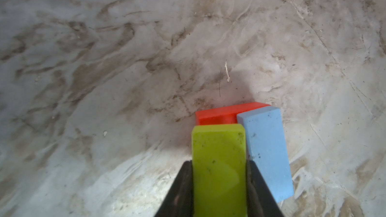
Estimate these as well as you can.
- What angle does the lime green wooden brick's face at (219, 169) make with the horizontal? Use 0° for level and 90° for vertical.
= 18°
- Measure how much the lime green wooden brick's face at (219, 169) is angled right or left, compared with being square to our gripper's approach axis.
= Left by 4°
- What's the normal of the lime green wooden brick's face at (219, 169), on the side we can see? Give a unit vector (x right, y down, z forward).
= (-0.22, 0.01, -0.98)
